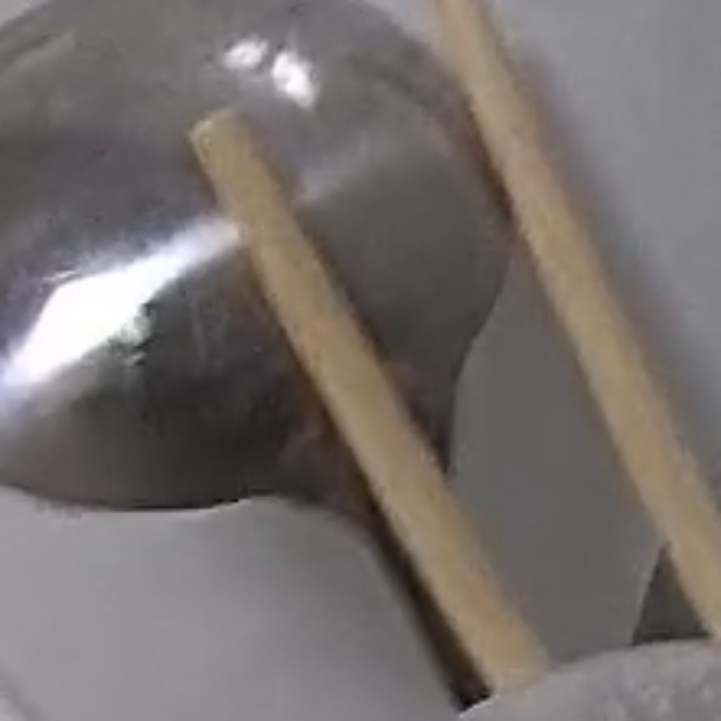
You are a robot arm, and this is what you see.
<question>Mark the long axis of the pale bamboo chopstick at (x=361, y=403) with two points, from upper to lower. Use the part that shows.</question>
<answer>(x=213, y=113) and (x=525, y=685)</answer>
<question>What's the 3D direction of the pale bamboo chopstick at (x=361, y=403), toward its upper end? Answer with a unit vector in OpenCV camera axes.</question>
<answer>(-0.51, -0.86, -0.05)</answer>
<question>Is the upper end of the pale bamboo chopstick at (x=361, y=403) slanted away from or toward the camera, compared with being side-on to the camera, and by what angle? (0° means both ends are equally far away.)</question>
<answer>4 deg toward</answer>
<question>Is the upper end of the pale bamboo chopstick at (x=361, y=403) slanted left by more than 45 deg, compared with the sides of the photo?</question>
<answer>No</answer>
